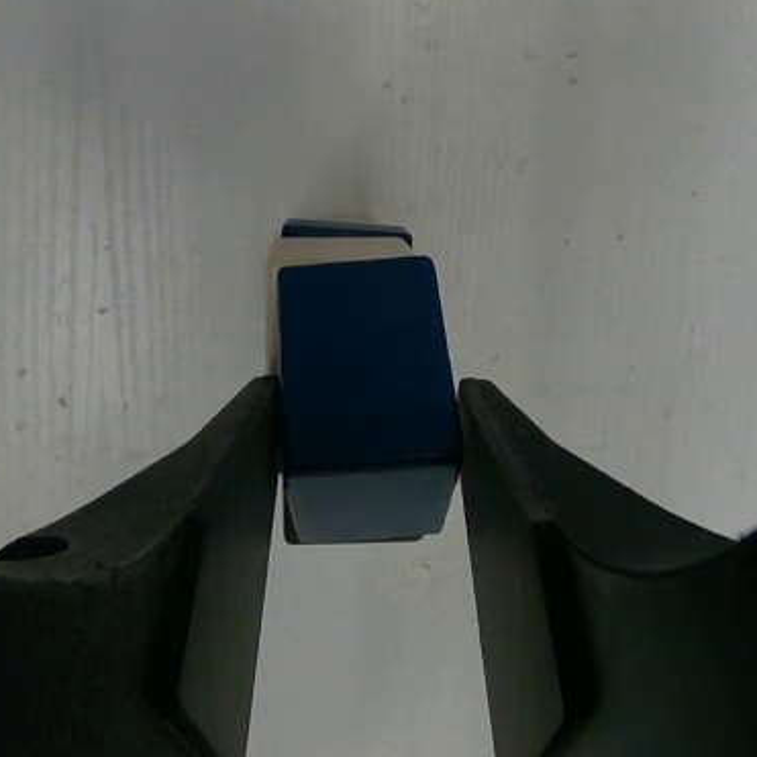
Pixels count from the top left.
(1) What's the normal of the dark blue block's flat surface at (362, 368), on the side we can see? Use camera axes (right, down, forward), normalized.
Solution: x=0.01, y=-0.23, z=-0.97
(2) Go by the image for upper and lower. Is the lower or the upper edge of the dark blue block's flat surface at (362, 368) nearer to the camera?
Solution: lower
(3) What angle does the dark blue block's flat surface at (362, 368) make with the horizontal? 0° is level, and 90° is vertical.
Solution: 29 degrees
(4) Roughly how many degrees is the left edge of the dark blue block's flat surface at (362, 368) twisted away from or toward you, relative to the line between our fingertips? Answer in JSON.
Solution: {"direction": "toward", "degrees": 1}
